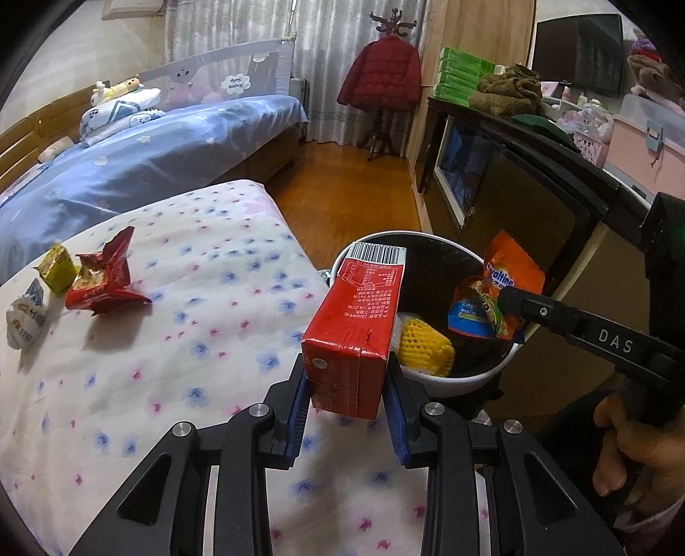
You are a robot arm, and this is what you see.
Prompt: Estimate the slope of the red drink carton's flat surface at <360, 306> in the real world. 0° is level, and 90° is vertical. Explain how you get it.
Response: Normal (right, down, forward): (-0.02, -0.84, -0.54)
Up: (0.10, -0.72, -0.69)
Result: 13 degrees.

